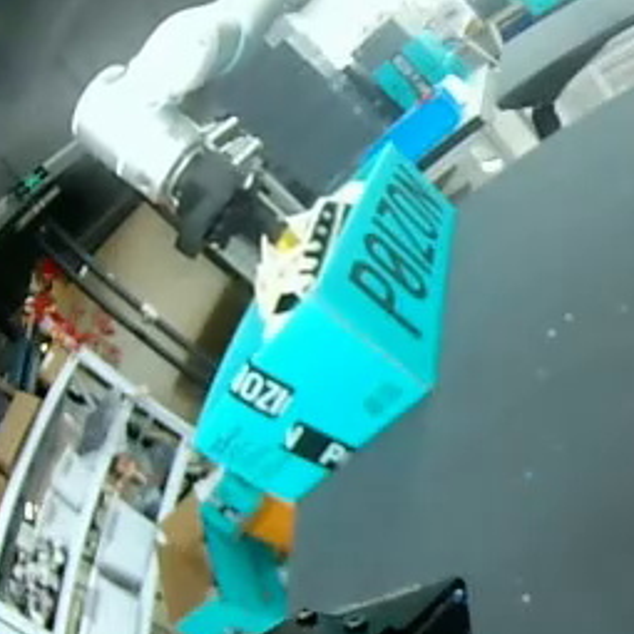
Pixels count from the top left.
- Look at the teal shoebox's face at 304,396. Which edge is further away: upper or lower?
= the lower edge
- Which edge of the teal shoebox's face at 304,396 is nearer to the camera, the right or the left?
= the right edge
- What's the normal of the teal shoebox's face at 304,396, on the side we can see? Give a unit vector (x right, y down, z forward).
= (-0.22, 0.58, -0.78)
